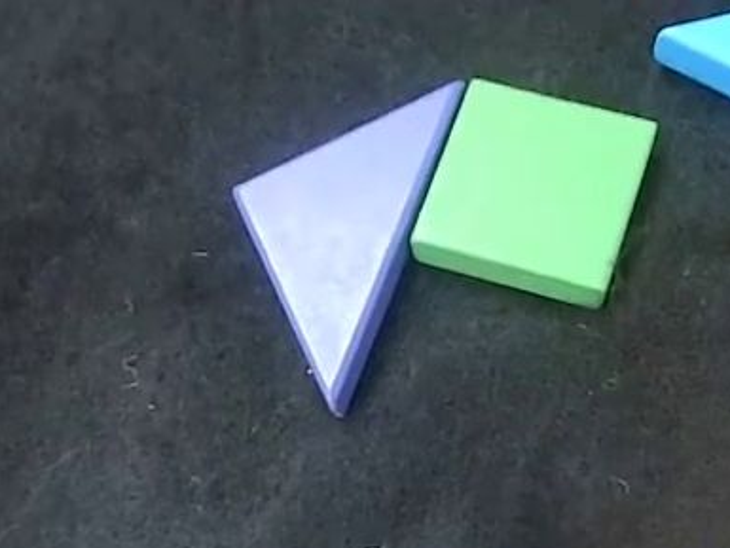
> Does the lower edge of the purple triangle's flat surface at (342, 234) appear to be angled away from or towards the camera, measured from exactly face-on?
towards
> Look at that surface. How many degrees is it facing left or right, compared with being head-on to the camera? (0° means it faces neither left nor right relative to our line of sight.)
left by 12 degrees
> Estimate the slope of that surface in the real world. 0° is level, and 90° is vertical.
2 degrees
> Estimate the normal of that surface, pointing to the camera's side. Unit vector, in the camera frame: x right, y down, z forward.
x=-0.16, y=-0.36, z=-0.92
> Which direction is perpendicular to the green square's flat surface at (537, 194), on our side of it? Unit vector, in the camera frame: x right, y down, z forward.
x=-0.13, y=-0.36, z=-0.92
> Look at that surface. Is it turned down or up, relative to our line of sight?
up
